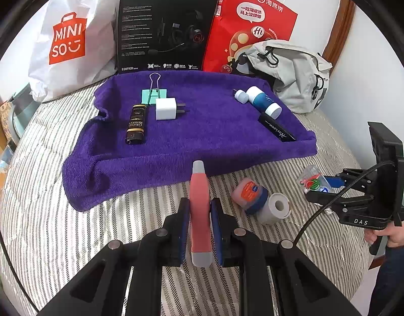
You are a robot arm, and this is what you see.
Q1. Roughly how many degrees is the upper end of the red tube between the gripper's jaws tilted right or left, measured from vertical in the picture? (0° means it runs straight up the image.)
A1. 2° left.

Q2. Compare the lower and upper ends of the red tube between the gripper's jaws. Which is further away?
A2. Upper.

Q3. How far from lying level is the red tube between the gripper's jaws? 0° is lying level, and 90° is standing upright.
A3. 9°.

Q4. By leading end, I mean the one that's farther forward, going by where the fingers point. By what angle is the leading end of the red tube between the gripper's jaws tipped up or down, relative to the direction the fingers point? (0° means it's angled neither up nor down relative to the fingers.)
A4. 48° up.

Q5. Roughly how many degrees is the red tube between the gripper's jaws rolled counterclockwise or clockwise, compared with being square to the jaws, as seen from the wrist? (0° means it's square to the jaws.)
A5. 2° counterclockwise.

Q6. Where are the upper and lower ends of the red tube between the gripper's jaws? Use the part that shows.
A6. column 198, row 160 and column 202, row 267

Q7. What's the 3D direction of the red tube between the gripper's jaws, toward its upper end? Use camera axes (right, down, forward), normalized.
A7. x=-0.04, y=-0.88, z=0.47

